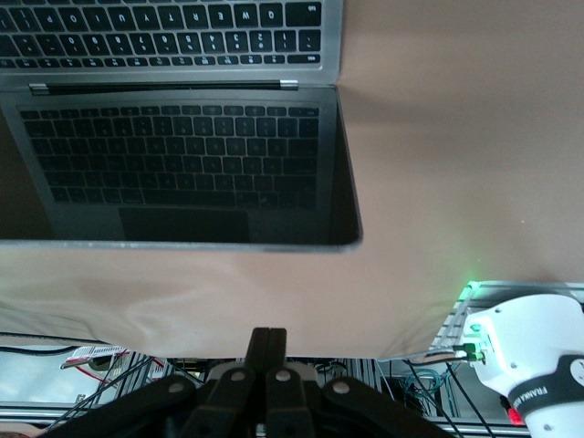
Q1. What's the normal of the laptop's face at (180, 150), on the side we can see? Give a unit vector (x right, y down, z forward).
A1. x=-0.05, y=-0.76, z=-0.65

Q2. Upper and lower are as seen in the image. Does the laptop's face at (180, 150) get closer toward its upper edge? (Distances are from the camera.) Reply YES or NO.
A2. NO

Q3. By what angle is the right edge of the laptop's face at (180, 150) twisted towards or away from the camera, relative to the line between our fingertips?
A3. towards the camera by 2°

